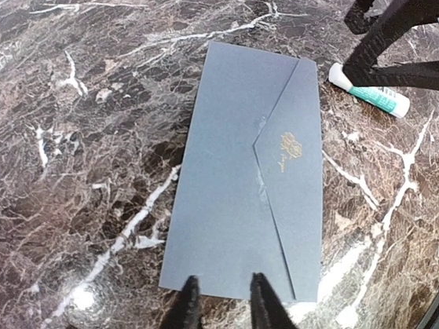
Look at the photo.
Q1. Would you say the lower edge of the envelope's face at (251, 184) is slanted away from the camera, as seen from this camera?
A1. No.

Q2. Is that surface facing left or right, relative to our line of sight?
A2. Right.

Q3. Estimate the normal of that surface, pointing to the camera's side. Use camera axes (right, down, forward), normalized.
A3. (0.10, -0.36, -0.93)

